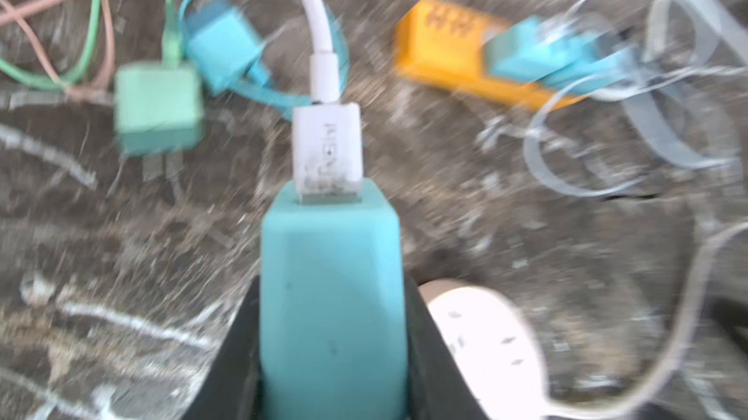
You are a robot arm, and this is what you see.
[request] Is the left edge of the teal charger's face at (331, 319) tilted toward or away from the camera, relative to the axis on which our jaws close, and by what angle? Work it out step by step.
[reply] Normal (right, down, forward): [0.15, 0.15, -0.98]
Line between the fingertips: [0.99, -0.02, 0.12]
Result: toward by 2 degrees
